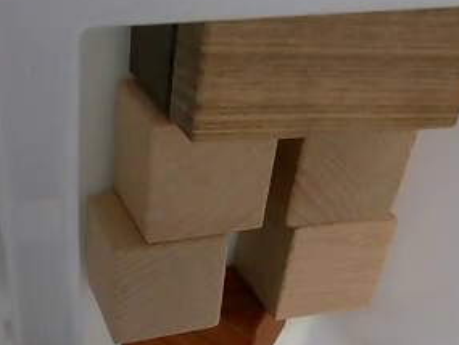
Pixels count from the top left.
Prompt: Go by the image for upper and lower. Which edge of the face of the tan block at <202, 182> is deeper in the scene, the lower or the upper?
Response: The lower edge

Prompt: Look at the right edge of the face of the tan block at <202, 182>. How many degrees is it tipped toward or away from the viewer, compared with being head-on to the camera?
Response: 18° away from the viewer

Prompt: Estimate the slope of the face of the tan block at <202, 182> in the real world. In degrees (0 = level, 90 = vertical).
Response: 5°

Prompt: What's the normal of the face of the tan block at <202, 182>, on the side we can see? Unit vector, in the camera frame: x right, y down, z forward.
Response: [0.31, 0.43, -0.85]

